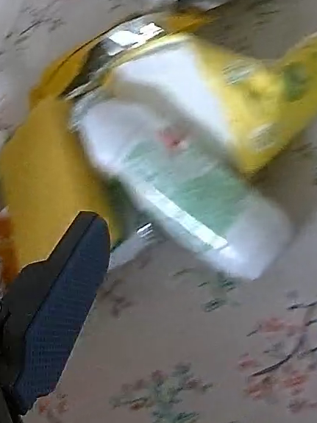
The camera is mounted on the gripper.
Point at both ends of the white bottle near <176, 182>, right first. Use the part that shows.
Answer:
<274, 261> and <83, 98>
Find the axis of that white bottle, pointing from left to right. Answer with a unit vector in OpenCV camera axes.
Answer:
x=0.74, y=0.65, z=-0.18
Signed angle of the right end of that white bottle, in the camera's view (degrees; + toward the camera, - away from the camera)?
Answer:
12
